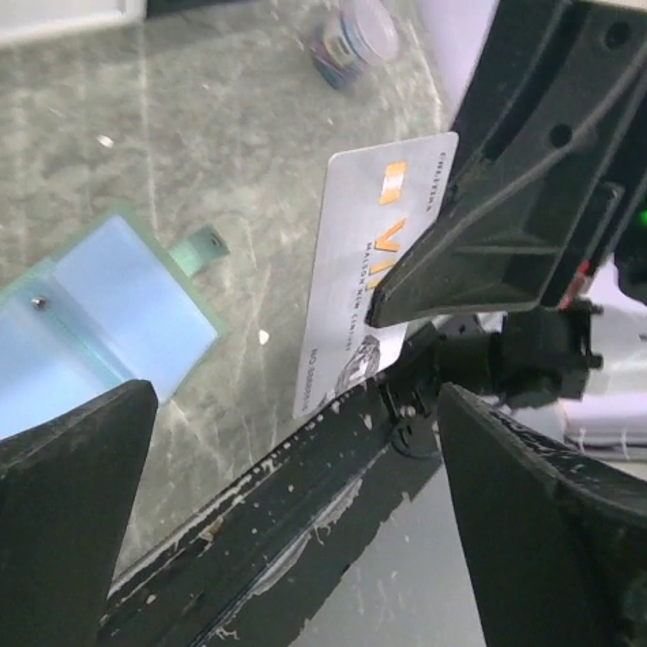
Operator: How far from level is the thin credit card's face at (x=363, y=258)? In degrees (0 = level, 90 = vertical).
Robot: 38 degrees.
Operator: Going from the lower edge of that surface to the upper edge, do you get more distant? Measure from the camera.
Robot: No.
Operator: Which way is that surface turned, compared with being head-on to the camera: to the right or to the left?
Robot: Right.
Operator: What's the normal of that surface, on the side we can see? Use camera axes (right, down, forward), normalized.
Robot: (0.70, 0.48, -0.54)
